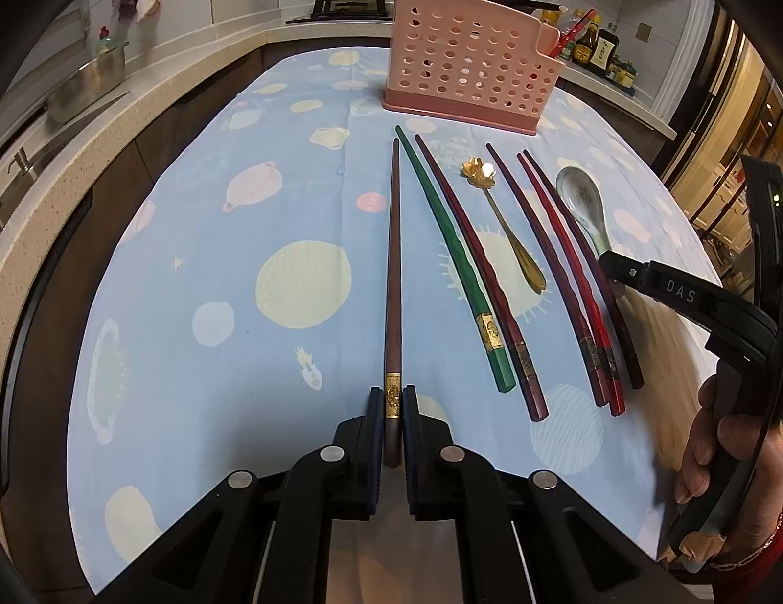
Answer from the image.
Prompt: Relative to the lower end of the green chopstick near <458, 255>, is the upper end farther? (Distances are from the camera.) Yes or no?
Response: Yes.

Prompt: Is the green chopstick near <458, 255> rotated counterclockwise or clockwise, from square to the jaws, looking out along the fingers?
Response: Counterclockwise.

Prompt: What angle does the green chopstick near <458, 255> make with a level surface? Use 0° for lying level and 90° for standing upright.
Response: 1 degree.

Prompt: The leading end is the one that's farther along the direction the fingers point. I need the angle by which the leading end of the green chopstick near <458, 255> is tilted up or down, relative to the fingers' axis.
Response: Up by 47 degrees.

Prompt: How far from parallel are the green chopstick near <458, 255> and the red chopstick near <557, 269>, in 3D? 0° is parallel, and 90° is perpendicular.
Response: 6 degrees.

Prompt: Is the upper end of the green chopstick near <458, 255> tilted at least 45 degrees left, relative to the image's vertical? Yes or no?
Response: No.

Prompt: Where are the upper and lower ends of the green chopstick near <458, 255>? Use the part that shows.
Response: <396, 126> and <508, 391>

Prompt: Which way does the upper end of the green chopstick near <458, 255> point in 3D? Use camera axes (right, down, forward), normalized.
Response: x=-0.20, y=-0.84, z=0.50

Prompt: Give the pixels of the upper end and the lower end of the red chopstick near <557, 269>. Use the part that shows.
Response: <486, 144> and <603, 405>

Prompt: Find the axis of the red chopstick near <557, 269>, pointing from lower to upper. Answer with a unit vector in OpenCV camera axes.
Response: x=-0.10, y=-0.85, z=0.51

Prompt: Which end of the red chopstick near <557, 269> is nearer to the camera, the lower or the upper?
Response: Lower.

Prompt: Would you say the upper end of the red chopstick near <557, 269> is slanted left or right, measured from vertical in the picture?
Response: Left.

